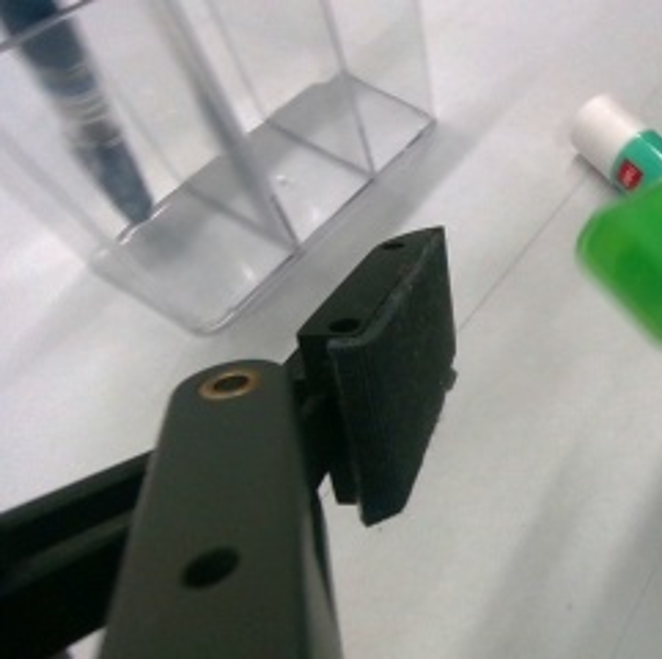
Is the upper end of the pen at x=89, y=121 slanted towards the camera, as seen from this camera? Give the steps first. Ends: upper x=25, y=0; lower x=140, y=222
Axis, lower to upper (right, down, forward): (-0.12, -0.61, -0.79)
Result: yep
